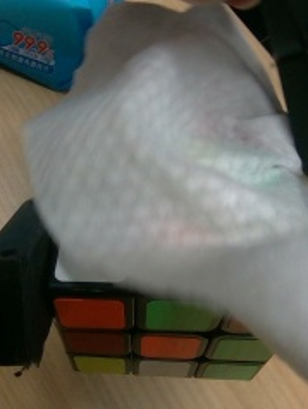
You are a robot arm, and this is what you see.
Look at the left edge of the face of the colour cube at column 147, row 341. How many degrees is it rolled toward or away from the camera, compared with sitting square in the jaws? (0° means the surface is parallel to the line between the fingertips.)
2° away from the camera.
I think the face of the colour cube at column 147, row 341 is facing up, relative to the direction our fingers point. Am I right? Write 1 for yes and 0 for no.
0
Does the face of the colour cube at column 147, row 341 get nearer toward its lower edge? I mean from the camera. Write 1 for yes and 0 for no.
0
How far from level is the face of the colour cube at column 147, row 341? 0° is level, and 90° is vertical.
80°.
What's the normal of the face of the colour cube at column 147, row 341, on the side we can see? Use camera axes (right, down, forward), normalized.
(0.01, 0.67, -0.74)
